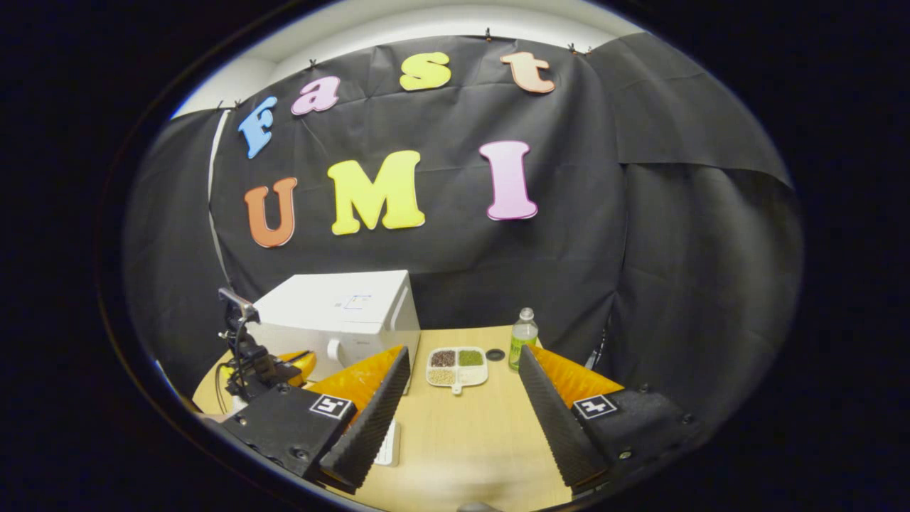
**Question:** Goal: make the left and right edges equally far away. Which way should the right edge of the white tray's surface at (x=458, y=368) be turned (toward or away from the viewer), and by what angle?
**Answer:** Turn it 6° away from the viewer

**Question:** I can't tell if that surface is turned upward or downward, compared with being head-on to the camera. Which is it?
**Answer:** Upward

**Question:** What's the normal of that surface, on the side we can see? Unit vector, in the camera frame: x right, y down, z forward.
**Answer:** [-0.09, -0.94, -0.32]

